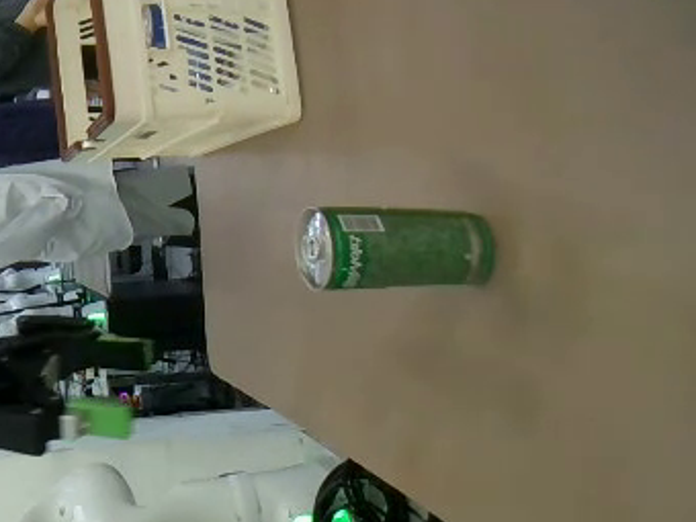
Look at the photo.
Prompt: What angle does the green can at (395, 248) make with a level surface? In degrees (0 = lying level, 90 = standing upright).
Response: 89°

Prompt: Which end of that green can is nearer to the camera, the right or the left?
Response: The left end

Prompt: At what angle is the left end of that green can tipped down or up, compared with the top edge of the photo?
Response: Up by 1°

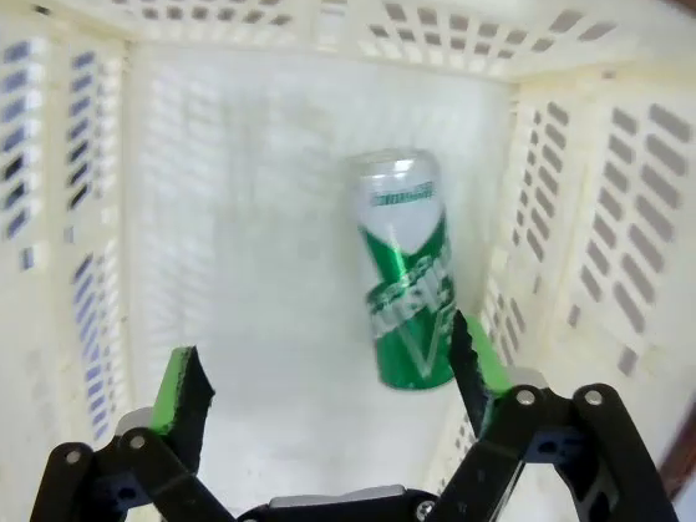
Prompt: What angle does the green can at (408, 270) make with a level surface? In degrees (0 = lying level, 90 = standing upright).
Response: 4°

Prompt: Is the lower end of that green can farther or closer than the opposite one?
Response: Farther

